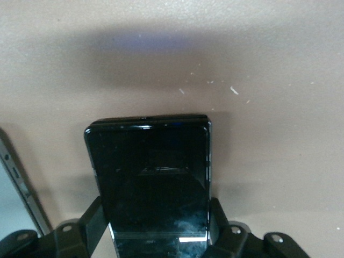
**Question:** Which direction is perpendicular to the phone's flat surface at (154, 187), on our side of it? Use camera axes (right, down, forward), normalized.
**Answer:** x=-0.05, y=0.37, z=-0.93

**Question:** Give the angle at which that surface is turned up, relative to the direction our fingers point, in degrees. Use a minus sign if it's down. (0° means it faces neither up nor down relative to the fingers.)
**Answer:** -15

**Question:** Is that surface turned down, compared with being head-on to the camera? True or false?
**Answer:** True.

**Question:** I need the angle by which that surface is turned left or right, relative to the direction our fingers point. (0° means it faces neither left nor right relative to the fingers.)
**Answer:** Left by 3 deg.

